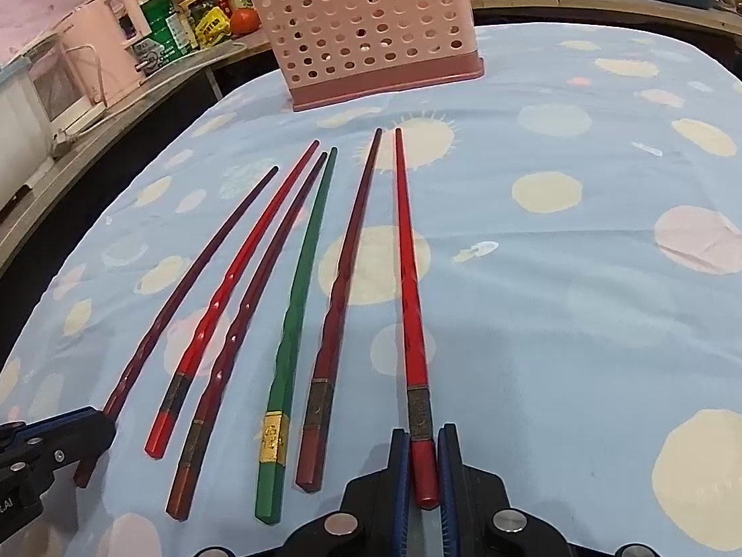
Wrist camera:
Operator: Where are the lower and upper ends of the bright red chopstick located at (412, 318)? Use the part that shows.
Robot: (427, 509) and (398, 127)
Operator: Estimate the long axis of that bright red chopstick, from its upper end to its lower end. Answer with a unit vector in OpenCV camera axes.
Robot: x=-0.01, y=0.69, z=-0.72
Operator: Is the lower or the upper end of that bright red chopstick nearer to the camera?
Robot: the lower end
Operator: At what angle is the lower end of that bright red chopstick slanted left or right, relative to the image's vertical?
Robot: 4 deg right
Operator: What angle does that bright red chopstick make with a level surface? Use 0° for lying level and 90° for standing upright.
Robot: 0 deg
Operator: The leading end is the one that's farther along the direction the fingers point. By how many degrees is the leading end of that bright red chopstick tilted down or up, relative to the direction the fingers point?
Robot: 38 deg up
